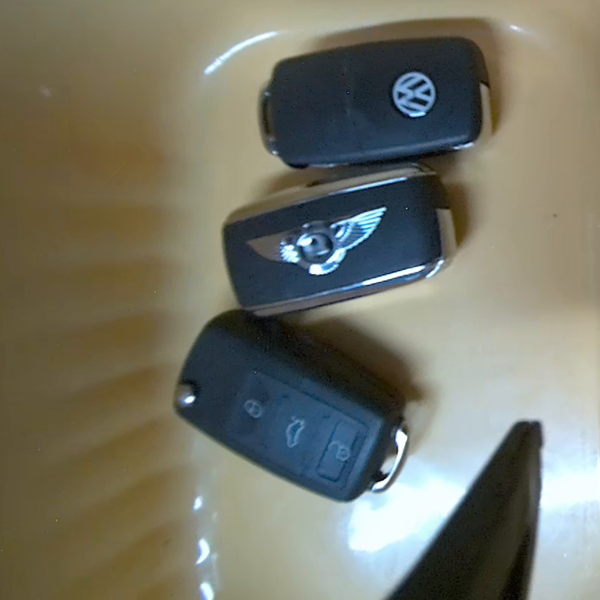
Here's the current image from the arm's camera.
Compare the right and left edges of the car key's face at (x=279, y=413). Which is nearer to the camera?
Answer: right
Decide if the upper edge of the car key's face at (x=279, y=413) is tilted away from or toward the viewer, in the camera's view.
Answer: toward
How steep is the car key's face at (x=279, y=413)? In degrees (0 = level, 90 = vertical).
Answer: 1°
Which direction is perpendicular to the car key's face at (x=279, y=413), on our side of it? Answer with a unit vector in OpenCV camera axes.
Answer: (-0.58, 0.18, -0.79)
